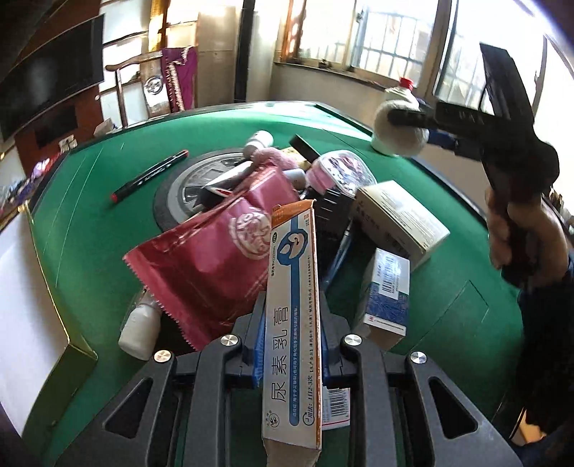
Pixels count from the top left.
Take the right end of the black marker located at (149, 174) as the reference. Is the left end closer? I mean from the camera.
Yes.
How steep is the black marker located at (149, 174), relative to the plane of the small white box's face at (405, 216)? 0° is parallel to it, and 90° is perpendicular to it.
0°.
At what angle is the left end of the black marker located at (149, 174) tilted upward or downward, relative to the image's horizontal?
33° down.
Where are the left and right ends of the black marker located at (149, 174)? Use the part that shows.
(112, 200) and (188, 151)
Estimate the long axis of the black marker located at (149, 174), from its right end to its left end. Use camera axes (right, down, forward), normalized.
[-0.48, 0.60, -0.64]
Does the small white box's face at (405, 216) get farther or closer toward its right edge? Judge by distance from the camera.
Farther.
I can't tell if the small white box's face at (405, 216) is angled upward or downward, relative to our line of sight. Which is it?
Up.
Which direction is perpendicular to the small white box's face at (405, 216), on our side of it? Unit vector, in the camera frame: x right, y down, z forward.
[0.12, -0.68, -0.73]
